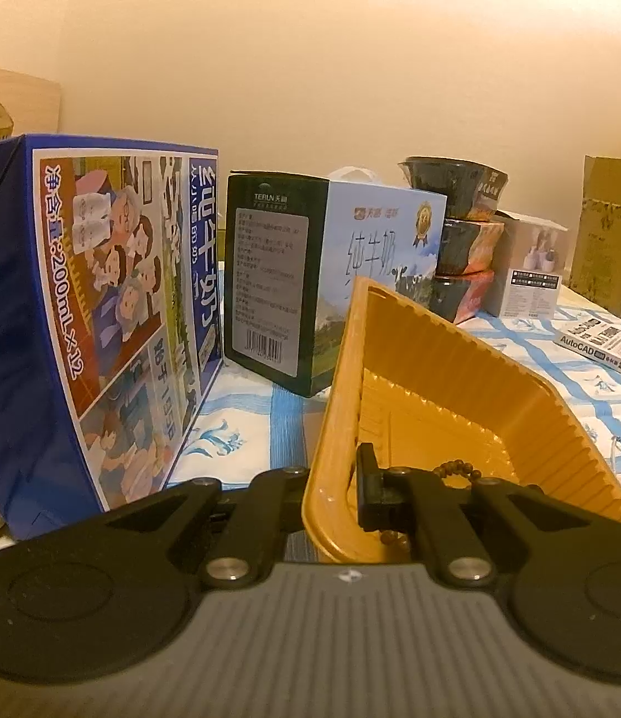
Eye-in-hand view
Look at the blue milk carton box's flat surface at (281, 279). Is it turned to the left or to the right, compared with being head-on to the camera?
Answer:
Left
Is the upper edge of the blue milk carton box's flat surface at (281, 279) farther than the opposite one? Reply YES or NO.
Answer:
NO
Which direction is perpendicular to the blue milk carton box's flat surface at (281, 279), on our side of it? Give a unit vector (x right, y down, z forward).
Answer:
x=-0.61, y=0.29, z=-0.74
